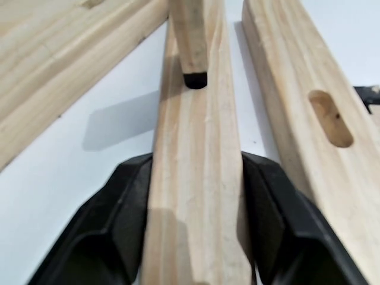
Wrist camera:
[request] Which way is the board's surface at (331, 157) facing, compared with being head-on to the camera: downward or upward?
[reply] Up
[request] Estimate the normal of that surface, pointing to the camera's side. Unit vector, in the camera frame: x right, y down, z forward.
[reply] x=0.01, y=-0.45, z=-0.89
